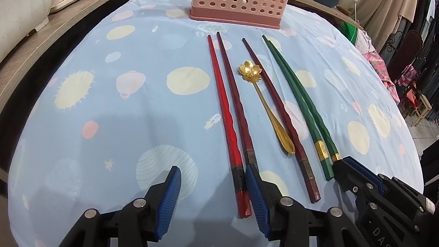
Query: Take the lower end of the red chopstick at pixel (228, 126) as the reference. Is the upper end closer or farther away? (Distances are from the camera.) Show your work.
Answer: Ends: upper (208, 35); lower (245, 217)
Axis, lower to upper (right, down, forward): [-0.14, -0.82, 0.55]
Result: Farther away
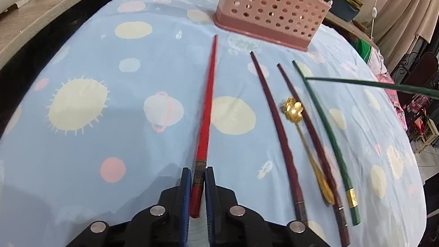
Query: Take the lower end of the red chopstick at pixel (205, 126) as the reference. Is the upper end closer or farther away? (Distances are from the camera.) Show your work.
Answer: Ends: upper (215, 34); lower (193, 217)
Axis, lower to upper (right, down, forward): [0.05, -0.79, 0.61]
Result: Farther away
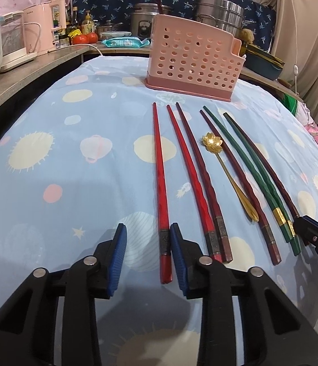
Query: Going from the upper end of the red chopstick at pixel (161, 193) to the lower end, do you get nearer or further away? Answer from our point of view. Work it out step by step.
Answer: Ends: lower (166, 283); upper (154, 102)
Axis, upper to lower (right, down, forward): [0.05, 0.80, -0.60]
Result: Nearer
